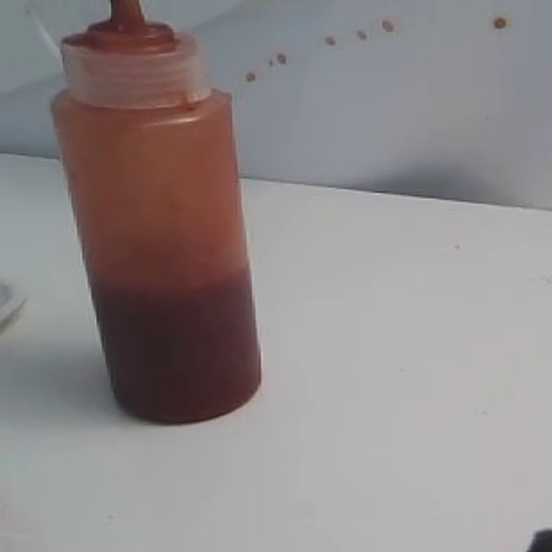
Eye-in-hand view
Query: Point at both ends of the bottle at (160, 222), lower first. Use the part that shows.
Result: (195, 421) and (121, 0)
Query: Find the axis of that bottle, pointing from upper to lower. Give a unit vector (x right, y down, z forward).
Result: x=0.07, y=0.91, z=0.40
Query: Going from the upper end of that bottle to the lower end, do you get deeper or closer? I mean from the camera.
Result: Deeper.
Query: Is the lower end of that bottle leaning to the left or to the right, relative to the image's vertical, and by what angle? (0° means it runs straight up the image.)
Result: 10° right.
